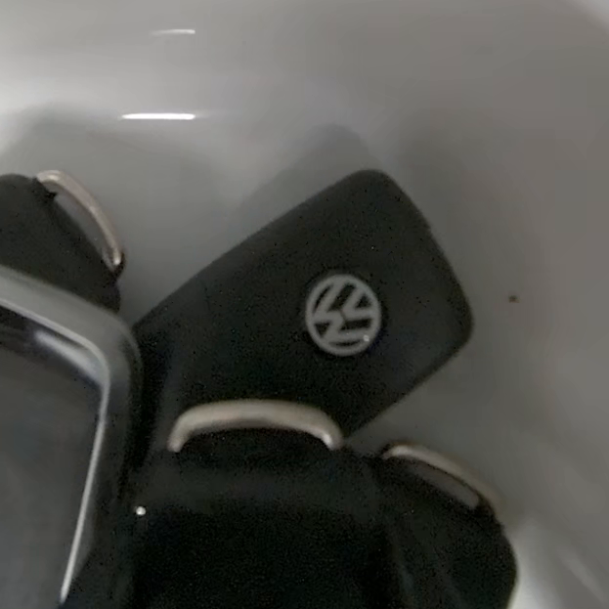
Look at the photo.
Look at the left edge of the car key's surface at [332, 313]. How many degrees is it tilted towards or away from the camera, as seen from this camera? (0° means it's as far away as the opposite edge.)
6° towards
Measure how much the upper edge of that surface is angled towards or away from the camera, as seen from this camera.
3° towards
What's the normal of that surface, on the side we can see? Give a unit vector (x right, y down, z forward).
x=0.06, y=0.05, z=-1.00
